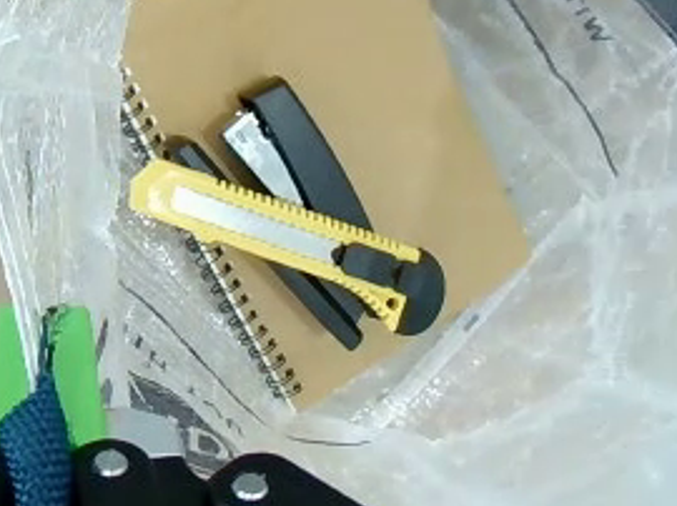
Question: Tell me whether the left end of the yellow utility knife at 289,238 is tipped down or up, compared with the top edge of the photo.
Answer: Up.

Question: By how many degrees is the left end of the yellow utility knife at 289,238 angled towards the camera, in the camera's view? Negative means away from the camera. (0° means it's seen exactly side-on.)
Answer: 29

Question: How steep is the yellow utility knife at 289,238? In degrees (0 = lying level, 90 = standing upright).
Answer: 7°.

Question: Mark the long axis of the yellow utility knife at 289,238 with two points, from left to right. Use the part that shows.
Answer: 134,175 and 444,300

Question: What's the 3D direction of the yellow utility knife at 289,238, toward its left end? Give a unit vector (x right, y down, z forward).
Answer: [-0.79, -0.32, -0.52]

